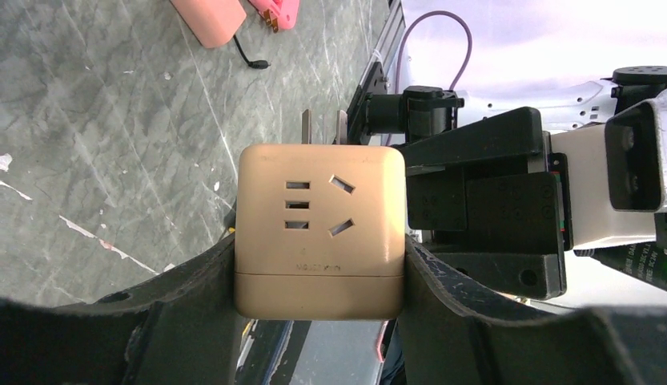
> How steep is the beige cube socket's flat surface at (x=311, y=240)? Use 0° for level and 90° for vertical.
64°
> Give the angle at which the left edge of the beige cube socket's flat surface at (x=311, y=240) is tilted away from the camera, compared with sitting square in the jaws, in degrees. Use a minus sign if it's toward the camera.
-1
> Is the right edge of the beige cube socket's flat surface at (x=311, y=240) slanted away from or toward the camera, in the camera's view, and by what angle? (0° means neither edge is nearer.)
4° toward
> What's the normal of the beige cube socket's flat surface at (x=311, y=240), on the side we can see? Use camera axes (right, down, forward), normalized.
(0.00, -0.05, -1.00)
